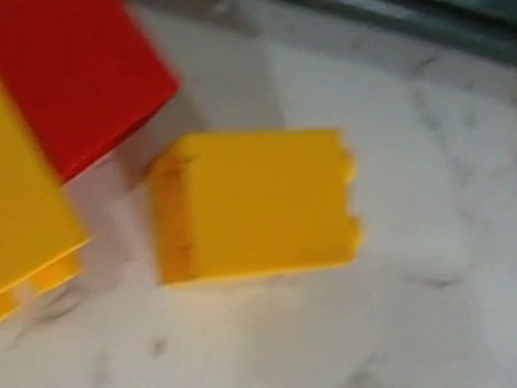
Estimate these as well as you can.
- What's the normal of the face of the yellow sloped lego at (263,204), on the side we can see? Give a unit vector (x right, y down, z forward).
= (0.38, -0.17, -0.91)
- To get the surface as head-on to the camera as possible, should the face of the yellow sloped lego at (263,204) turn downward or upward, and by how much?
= turn it 10° downward
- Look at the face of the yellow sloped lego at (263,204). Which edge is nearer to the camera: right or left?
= the left edge
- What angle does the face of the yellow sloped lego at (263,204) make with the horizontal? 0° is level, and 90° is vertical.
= 0°
